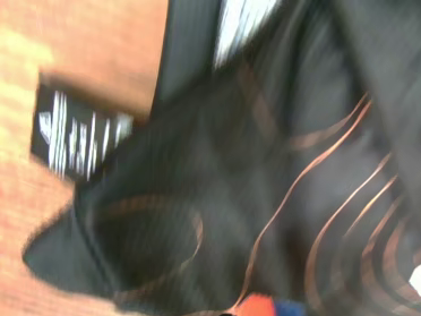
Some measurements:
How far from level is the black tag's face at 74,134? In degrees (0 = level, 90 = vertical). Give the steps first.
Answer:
Normal (right, down, forward): [-0.26, 0.15, -0.96]
Up: [-0.26, 0.15, -0.96]
Result: 0 degrees.
